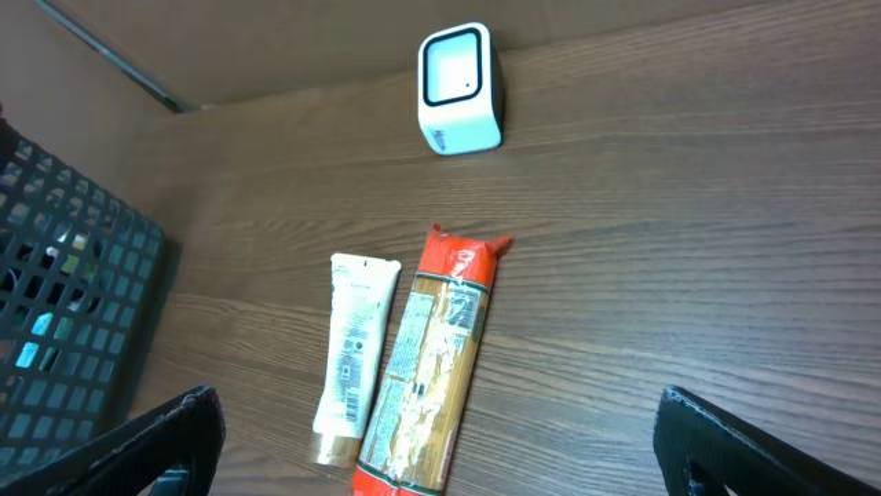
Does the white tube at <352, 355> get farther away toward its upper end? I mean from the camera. yes
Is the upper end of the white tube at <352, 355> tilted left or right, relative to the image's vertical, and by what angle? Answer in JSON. {"direction": "right", "degrees": 10}
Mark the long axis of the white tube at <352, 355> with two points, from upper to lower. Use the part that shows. <369, 256> and <334, 465>
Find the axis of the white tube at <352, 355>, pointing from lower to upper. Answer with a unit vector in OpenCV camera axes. [0.09, -0.90, 0.42]
